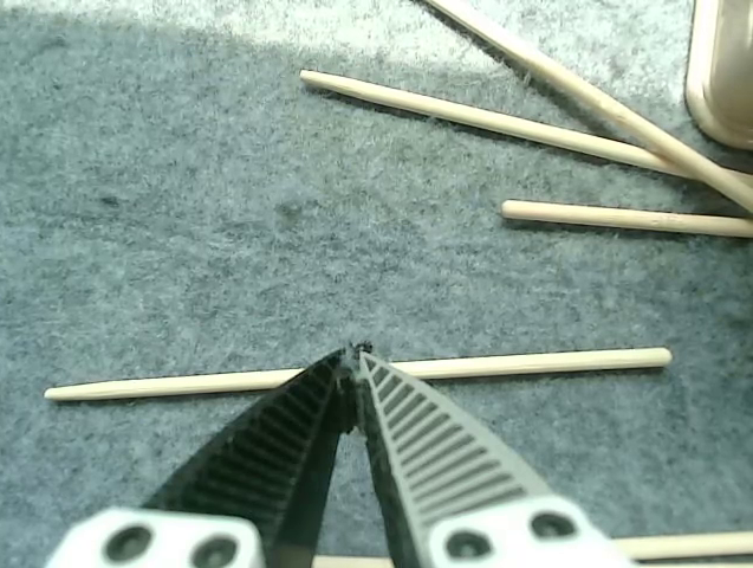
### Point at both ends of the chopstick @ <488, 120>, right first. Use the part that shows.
<696, 170> and <300, 75>

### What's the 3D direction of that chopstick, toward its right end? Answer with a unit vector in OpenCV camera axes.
(0.95, 0.28, -0.13)

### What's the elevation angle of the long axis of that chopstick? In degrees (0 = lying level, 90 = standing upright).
1 deg.

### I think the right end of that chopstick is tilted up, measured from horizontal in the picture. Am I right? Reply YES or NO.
NO

